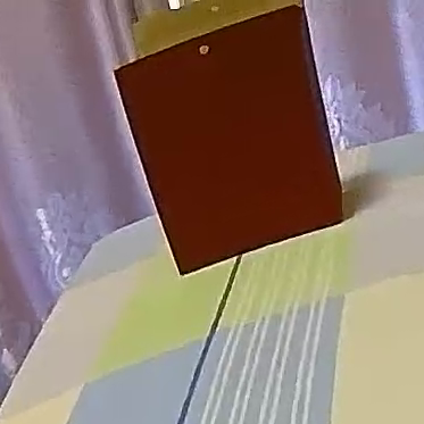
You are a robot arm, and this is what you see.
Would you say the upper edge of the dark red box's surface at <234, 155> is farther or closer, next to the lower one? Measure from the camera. closer
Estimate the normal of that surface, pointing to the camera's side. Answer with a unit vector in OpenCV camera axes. [-0.03, 0.33, -0.94]
